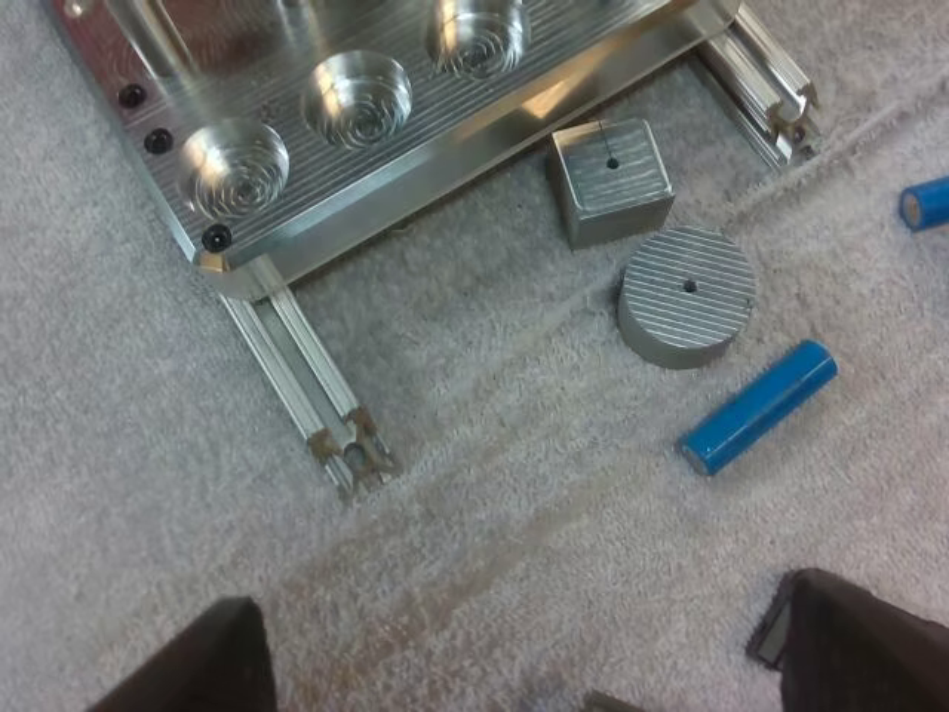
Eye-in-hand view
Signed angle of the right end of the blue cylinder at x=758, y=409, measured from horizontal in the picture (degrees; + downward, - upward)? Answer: -39
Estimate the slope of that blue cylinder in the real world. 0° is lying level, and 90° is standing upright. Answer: 1 degree
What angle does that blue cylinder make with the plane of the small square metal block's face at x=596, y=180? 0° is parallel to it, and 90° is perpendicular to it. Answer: 0 degrees
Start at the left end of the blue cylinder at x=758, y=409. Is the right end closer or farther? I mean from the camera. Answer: farther
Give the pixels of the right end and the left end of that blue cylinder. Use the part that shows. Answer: x=829, y=352 and x=691, y=464
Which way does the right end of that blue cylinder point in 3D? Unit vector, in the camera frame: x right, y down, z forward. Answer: x=0.79, y=-0.60, z=0.14
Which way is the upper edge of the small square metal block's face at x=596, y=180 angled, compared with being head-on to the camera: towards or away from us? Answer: away
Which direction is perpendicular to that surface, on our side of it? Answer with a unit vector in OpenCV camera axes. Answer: x=-0.05, y=-0.28, z=-0.96
